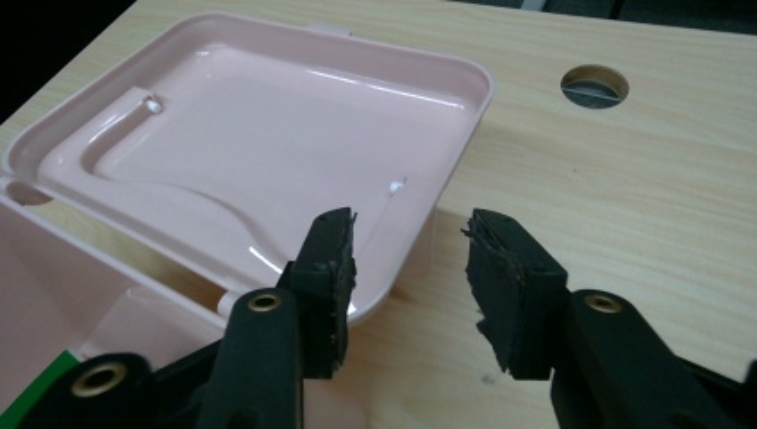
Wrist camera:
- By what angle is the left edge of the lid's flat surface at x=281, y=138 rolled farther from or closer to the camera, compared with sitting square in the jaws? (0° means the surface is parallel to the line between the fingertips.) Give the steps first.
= Normal (right, down, forward): x=-0.12, y=-0.53, z=-0.84
Line between the fingertips: x=1.00, y=0.01, z=0.01
Result: 7° farther
